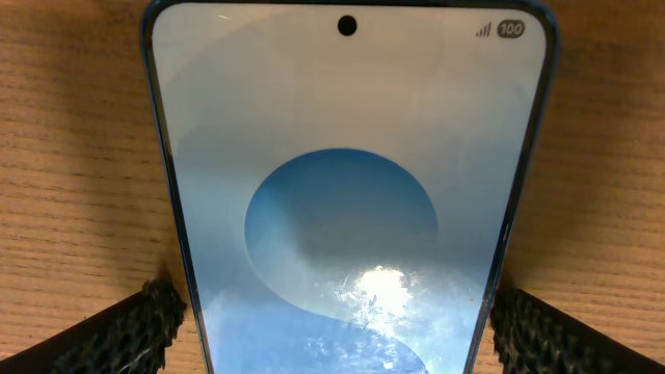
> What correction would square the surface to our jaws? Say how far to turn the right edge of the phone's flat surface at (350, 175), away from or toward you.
turn it 1 degree toward me
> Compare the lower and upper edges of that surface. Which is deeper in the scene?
the lower edge
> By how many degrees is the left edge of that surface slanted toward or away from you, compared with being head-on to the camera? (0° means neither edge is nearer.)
4 degrees toward me
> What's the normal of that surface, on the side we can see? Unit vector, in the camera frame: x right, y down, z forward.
(0.01, 0.40, -0.92)
